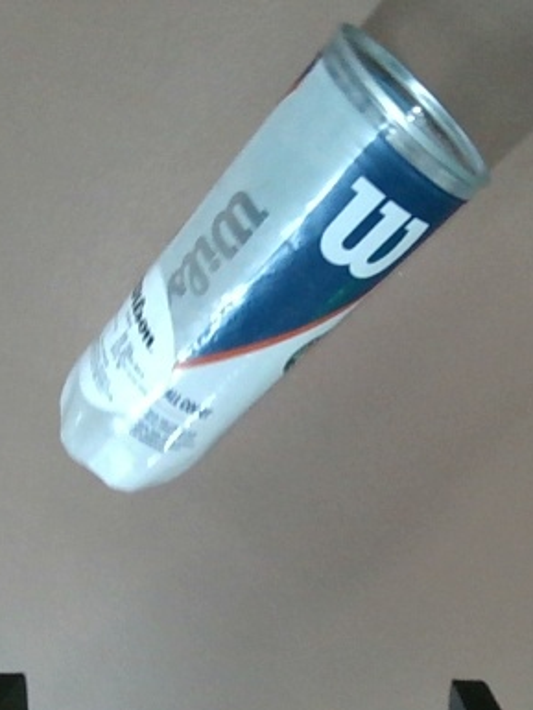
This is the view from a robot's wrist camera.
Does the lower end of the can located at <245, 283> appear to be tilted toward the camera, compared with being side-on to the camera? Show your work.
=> Ends: lower <86, 469>; upper <419, 82>
Axis, upper to lower (right, down, forward): [-0.61, 0.63, 0.48]
Result: nope
